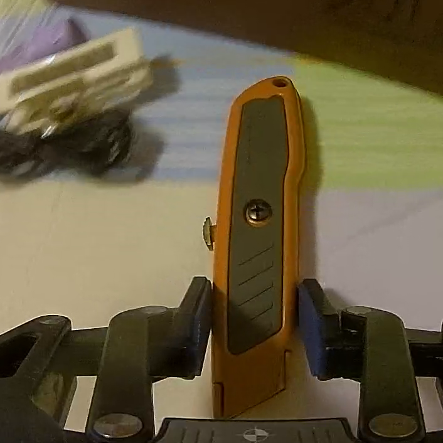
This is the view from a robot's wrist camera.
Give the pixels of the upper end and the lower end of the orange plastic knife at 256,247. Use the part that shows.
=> 268,75 and 244,419
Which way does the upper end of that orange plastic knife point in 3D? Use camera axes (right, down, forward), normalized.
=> (0.10, -0.91, 0.40)
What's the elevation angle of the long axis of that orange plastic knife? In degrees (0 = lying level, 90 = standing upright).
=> 1 degree
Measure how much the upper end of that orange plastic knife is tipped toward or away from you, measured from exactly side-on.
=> 24 degrees away
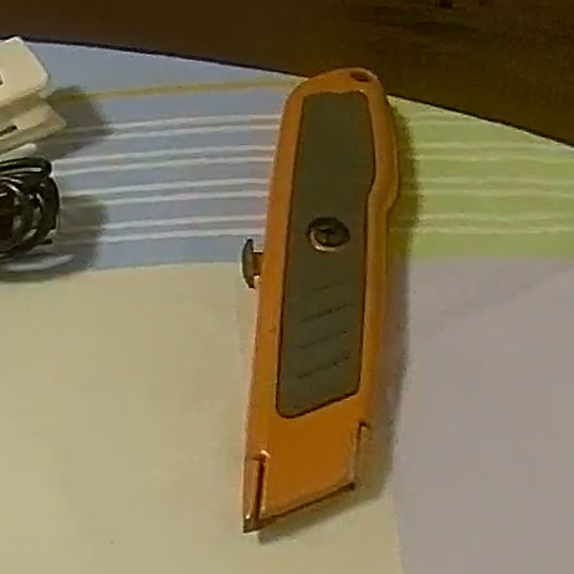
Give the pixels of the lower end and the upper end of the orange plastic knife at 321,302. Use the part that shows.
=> 288,538 and 340,66
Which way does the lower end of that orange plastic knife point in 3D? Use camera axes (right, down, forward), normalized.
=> (-0.12, 0.80, -0.59)
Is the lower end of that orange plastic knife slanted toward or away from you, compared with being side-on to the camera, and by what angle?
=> 38 degrees toward
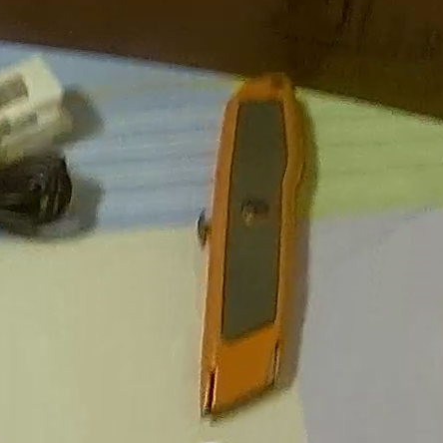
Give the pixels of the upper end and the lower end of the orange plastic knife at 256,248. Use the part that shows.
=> 264,75 and 239,421
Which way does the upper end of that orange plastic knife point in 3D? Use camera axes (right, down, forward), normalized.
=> (0.08, -0.85, 0.52)
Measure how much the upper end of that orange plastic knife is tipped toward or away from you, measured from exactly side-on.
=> 32 degrees away
